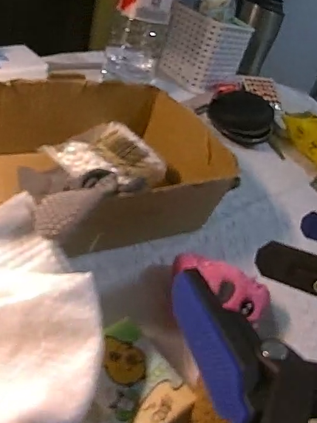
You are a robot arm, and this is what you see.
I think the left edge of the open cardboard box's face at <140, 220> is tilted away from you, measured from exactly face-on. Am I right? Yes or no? no
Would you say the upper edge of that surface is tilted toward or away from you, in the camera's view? toward
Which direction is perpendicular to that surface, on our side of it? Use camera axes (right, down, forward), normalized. (0.45, 0.81, -0.39)
